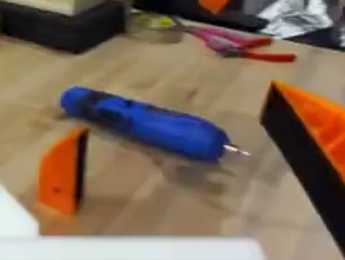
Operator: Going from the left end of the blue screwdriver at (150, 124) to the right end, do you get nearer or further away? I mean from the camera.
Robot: nearer
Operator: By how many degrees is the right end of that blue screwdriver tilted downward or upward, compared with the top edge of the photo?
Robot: 18 degrees downward
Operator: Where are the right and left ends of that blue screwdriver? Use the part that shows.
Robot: (246, 156) and (62, 95)
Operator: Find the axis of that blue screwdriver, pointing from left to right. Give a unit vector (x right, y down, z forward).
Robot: [0.91, 0.29, -0.31]
